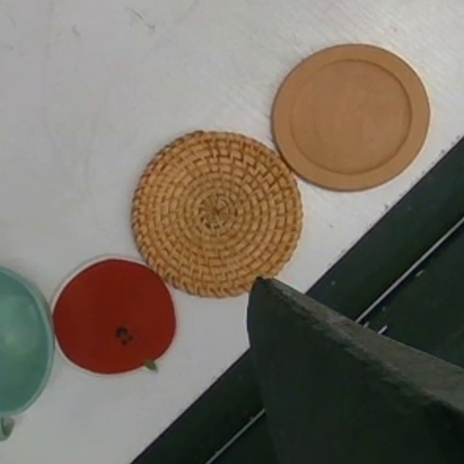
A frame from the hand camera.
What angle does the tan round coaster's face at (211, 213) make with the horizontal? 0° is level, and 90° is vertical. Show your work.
Normal (right, down, forward): x=-0.03, y=0.04, z=-1.00
Up: x=-0.03, y=0.06, z=-1.00
Result: 1 deg
